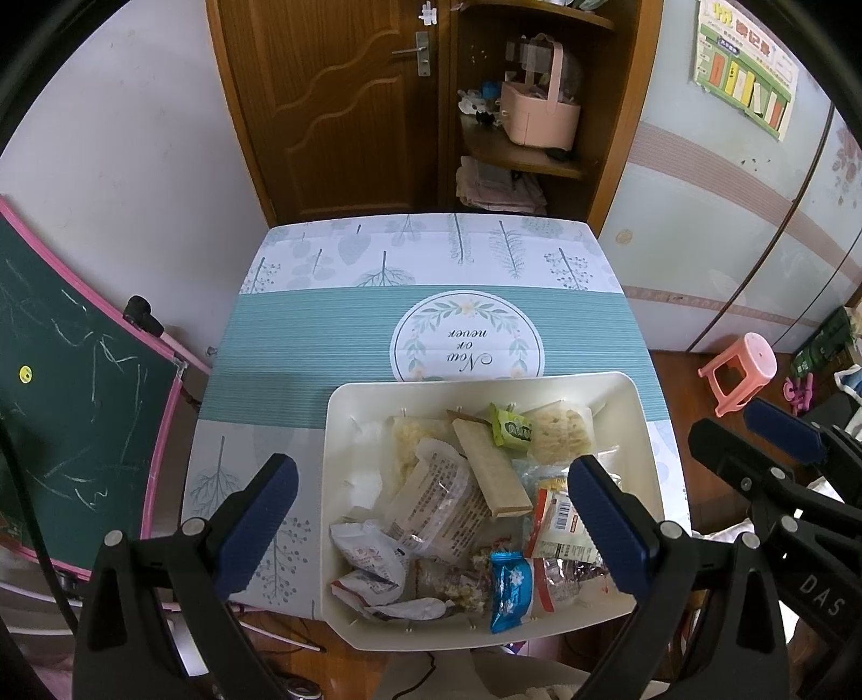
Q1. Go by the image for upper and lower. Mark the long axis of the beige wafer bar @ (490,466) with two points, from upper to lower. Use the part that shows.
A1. (462,413) and (518,519)

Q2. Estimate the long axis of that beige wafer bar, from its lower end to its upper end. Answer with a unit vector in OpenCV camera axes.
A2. (-0.32, -0.59, 0.74)

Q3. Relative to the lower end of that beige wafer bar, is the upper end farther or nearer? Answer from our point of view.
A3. Farther.

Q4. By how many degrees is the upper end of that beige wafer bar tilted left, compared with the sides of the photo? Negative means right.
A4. 28

